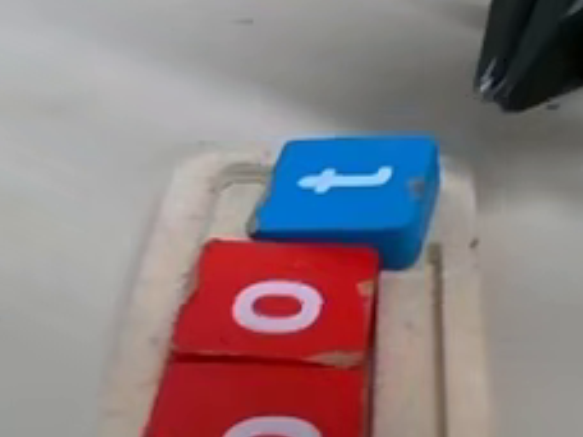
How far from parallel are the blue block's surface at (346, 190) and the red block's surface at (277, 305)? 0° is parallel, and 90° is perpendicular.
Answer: 7°.
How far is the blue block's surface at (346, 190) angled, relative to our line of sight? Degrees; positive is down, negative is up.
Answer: -55
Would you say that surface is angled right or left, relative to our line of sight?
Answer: Left.
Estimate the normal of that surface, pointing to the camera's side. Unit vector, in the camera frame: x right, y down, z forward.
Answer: x=-0.16, y=-0.80, z=-0.58
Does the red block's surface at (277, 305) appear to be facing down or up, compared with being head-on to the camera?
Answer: Up.
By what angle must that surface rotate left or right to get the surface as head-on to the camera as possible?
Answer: Turn it 5° right.
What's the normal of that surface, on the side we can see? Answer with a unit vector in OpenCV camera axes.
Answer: x=-0.04, y=-0.83, z=-0.56
